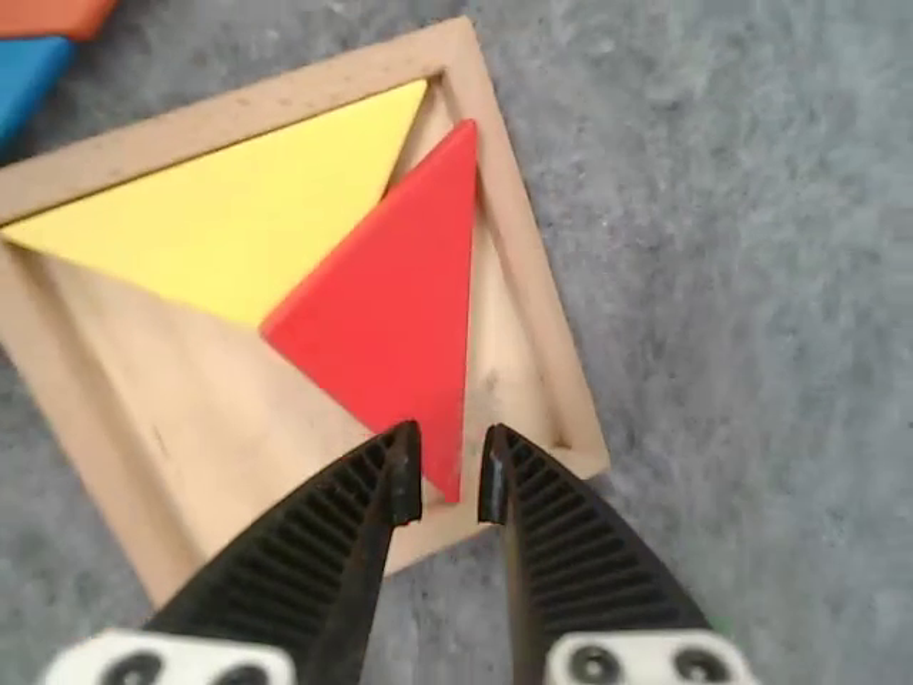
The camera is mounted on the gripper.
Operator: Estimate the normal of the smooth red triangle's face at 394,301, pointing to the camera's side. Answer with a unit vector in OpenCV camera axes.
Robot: (0.35, 0.24, -0.90)
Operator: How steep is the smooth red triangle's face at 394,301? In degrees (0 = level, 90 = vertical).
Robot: 8°
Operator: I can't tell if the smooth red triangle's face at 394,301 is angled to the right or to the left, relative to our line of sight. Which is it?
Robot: to the right
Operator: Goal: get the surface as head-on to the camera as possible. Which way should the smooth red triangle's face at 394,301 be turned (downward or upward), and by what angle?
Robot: turn it 11° upward
